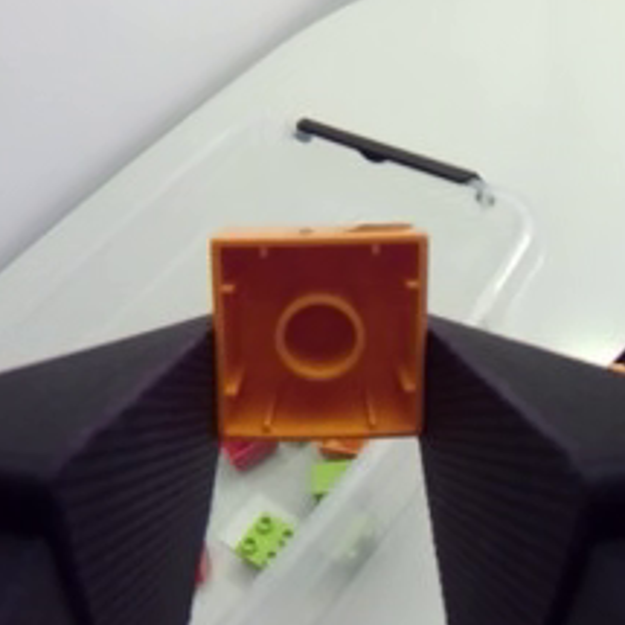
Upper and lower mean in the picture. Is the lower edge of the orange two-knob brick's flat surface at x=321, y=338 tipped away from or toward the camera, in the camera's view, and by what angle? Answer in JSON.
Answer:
{"direction": "away", "degrees": 13}
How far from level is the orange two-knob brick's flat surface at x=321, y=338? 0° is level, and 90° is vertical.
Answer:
49 deg
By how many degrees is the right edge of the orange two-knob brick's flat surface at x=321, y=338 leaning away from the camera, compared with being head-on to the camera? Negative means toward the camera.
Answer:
0
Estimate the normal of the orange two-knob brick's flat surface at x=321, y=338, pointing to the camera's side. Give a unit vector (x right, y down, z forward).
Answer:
(-0.01, 0.19, -0.98)
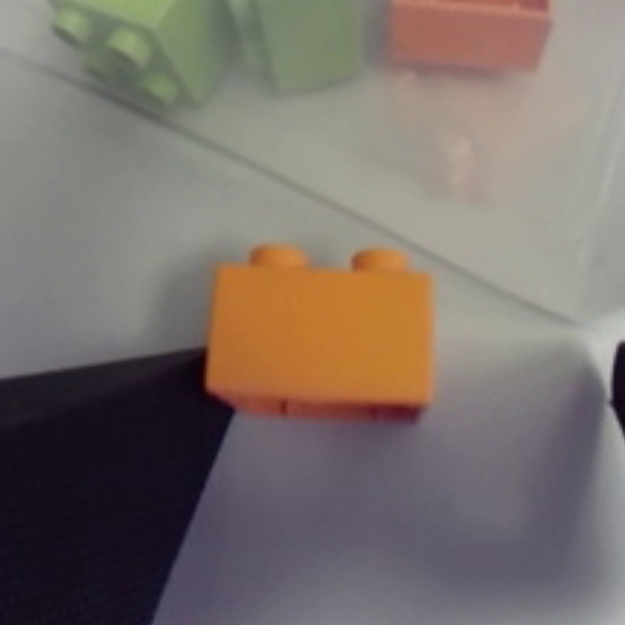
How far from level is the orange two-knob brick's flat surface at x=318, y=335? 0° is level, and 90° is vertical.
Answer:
0 deg
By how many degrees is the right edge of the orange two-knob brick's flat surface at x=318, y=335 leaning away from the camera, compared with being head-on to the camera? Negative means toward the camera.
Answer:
-5
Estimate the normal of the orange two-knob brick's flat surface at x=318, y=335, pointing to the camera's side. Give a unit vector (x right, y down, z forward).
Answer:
(-0.10, -0.25, -0.96)
